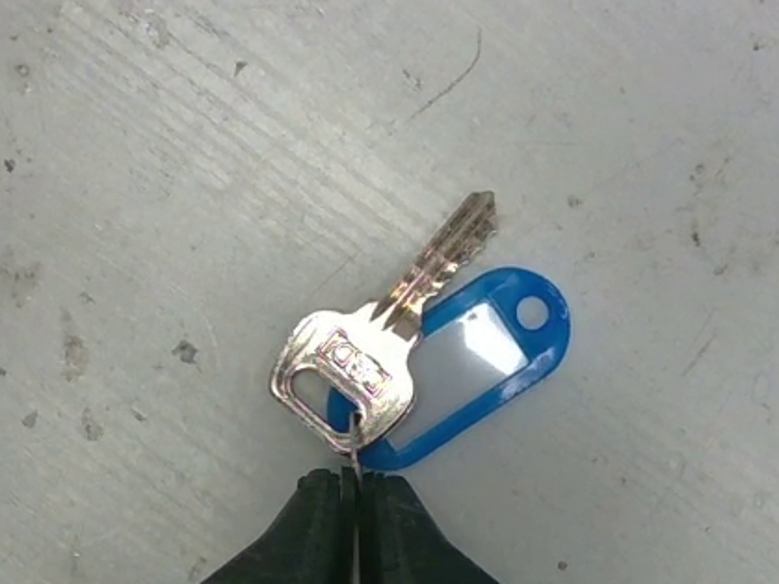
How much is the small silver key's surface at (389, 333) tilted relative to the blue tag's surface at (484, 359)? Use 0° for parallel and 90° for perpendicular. 7°
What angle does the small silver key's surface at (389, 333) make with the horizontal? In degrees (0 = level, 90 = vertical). 7°
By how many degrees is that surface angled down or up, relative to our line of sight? up by 4°
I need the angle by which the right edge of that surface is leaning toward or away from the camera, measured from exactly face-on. away from the camera by 2°
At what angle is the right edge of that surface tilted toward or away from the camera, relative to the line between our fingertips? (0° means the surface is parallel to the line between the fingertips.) 0°
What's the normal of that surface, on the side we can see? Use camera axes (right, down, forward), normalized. (0.03, -0.12, -0.99)
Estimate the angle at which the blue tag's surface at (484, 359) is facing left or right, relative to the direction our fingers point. right by 2°
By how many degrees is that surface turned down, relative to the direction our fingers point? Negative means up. -44
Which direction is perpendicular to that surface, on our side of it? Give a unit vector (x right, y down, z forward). (0.05, -0.01, -1.00)
